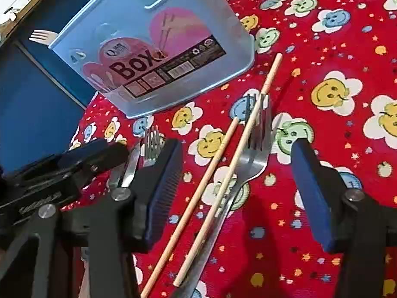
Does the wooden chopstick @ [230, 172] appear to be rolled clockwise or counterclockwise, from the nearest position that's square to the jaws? clockwise
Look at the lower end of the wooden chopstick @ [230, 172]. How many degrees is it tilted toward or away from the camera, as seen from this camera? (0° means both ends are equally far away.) 5 degrees toward
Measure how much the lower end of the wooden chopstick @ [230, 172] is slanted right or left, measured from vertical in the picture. 24 degrees left
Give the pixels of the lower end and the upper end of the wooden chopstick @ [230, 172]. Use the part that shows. [176, 287] and [279, 52]
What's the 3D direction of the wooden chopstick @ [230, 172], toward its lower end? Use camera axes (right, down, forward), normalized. x=-0.42, y=0.90, z=-0.10
